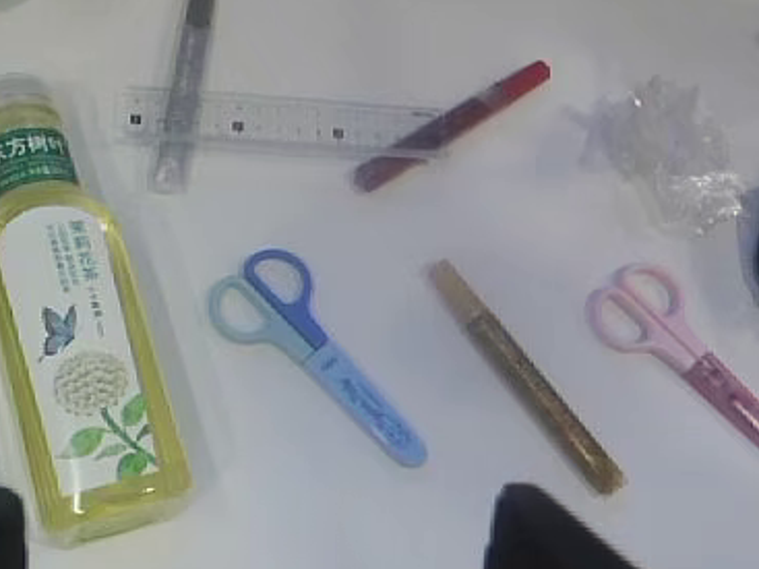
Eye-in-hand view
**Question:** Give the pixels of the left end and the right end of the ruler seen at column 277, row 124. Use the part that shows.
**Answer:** column 116, row 112 and column 439, row 135

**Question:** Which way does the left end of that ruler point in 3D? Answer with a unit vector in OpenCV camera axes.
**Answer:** [-0.96, -0.05, -0.26]

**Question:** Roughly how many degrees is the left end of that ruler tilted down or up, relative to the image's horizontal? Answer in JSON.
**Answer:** {"direction": "up", "degrees": 4}

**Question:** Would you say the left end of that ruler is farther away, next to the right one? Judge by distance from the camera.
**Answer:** No.

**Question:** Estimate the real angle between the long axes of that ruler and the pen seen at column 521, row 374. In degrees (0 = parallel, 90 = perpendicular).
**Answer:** 54°.

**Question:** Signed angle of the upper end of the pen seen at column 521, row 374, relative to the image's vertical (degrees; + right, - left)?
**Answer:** -39

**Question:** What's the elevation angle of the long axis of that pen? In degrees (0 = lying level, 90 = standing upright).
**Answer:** 0°.

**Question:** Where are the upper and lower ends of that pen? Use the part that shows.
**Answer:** column 433, row 265 and column 615, row 490

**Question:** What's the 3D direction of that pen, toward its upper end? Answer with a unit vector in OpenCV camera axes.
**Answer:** [-0.60, -0.78, 0.16]

